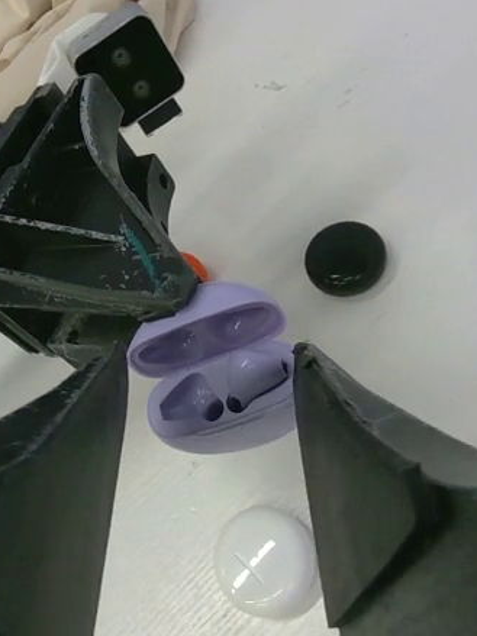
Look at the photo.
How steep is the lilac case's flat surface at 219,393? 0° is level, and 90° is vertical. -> 25 degrees
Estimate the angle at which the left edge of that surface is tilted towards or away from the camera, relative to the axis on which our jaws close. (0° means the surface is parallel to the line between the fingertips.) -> away by 11 degrees
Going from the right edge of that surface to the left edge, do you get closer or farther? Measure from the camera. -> farther
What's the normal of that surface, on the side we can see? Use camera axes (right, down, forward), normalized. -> [-0.14, -0.10, -0.98]
